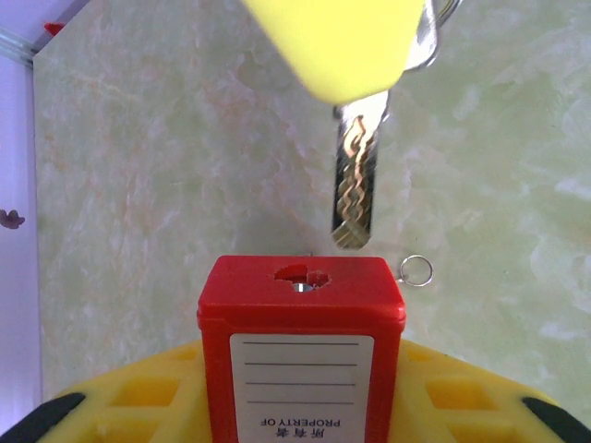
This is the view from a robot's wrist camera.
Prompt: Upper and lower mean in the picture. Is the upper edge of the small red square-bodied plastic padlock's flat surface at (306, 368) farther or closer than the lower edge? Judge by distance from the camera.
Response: Closer

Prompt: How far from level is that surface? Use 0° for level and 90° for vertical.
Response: 38 degrees

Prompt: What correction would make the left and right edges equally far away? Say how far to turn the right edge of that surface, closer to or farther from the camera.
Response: 0 degrees

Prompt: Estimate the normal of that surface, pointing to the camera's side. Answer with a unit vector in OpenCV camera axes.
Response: (-0.03, 0.31, -0.95)

